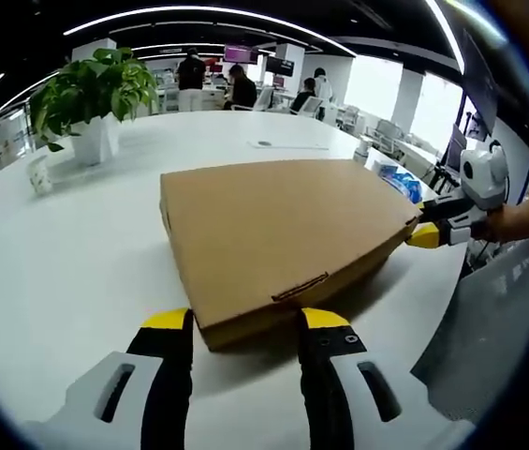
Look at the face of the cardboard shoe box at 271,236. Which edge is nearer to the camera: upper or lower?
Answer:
lower
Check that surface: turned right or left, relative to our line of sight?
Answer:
right
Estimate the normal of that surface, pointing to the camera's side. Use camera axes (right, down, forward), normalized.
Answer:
x=0.15, y=-0.74, z=-0.66
